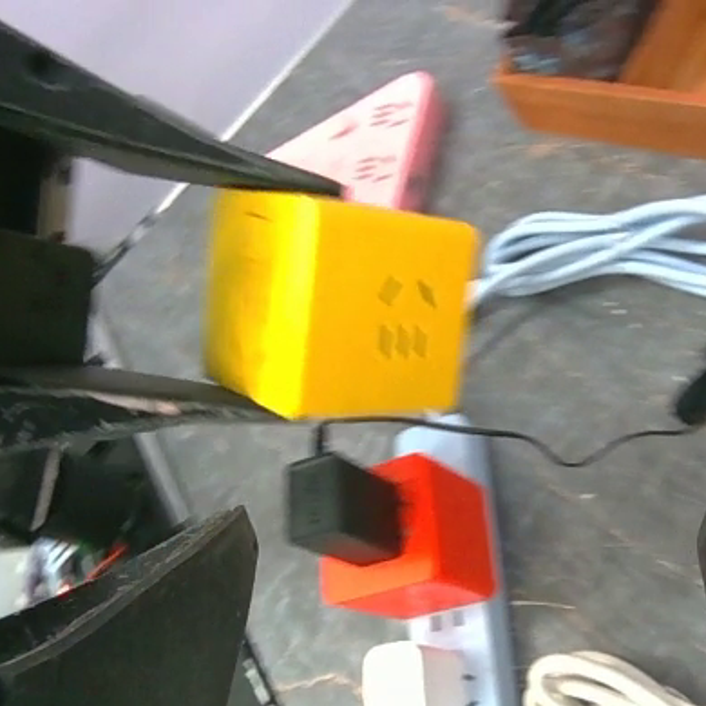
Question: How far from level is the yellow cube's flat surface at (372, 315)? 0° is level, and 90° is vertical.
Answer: 73°

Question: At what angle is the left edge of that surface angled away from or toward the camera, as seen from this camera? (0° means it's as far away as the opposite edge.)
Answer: Toward the camera by 30°

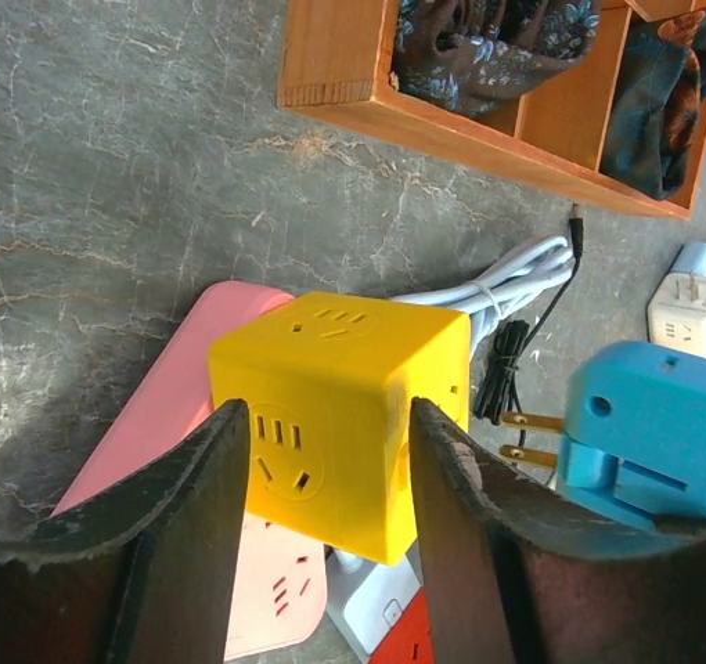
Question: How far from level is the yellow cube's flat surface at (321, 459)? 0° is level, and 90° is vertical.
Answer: 75°

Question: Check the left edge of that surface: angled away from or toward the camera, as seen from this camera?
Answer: Away from the camera

